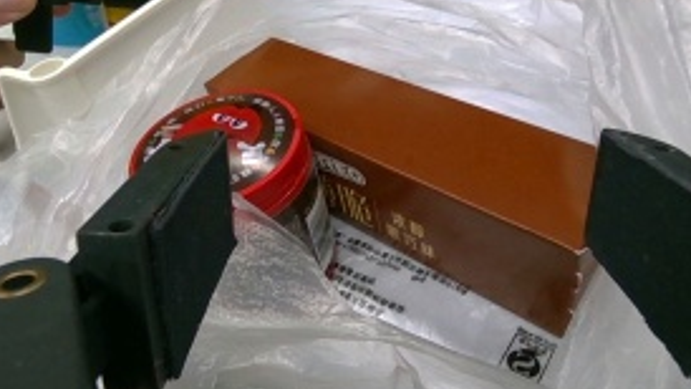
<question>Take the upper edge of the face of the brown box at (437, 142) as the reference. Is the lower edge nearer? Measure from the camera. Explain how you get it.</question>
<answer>Normal (right, down, forward): (-0.16, -0.66, -0.74)
Result: yes</answer>
